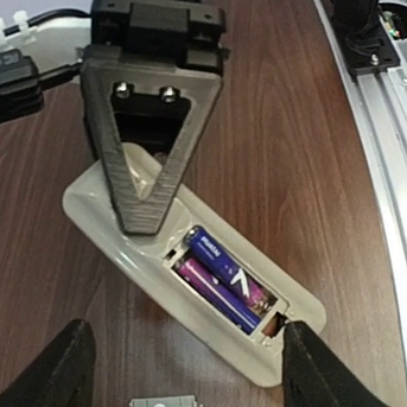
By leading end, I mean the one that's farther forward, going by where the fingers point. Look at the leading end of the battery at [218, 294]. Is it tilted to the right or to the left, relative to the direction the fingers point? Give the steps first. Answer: Ends: left [180, 260]; right [256, 328]
Axis, right to left (right, down, forward): [-0.73, -0.68, 0.11]
Fingers: [-0.03, -0.56, 0.83]
Result: Left
